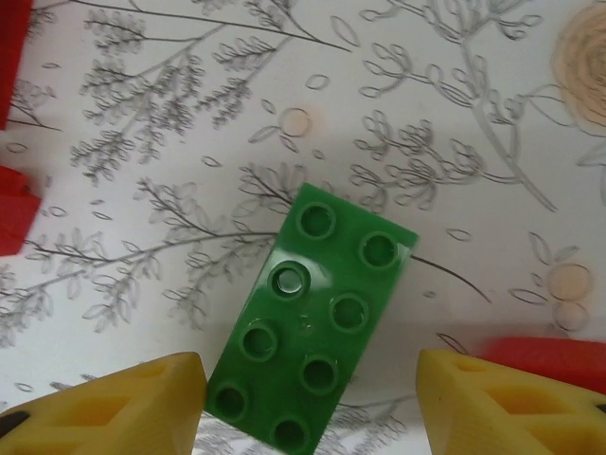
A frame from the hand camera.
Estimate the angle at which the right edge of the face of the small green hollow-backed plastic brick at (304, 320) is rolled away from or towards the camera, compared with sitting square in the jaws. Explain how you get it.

Normal (right, down, forward): [-0.07, -0.02, -1.00]
Line between the fingertips: [1.00, -0.02, -0.01]
Result: 4 deg towards.

